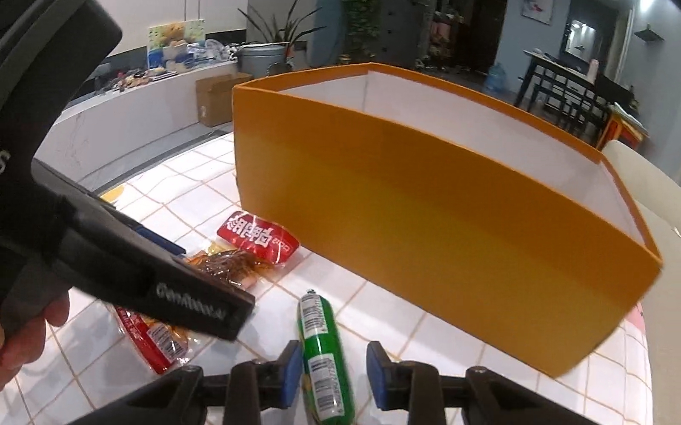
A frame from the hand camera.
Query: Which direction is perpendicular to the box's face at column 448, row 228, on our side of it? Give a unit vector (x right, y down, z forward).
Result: [-0.52, 0.44, -0.73]
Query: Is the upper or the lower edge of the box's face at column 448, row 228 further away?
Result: The lower edge.
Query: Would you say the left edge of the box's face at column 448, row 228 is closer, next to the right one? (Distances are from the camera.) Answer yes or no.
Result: No.
